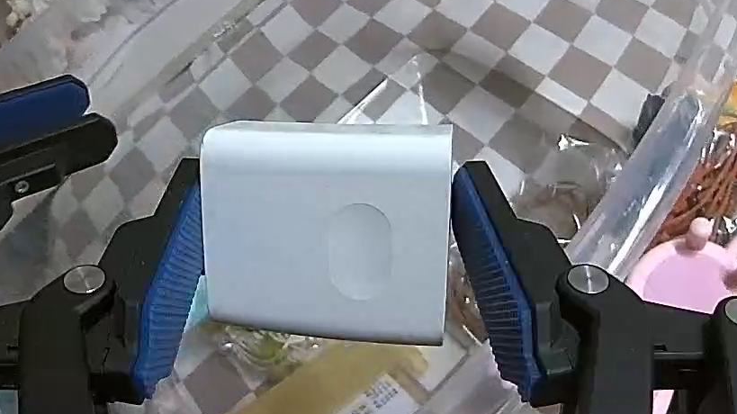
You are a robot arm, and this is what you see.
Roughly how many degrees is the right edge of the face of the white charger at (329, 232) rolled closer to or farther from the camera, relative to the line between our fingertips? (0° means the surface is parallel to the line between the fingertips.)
Closer to the camera by 6°

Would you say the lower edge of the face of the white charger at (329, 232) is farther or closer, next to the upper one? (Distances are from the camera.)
Farther

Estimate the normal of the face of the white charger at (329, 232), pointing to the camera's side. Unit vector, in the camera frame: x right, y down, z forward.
[-0.05, 0.14, -0.99]

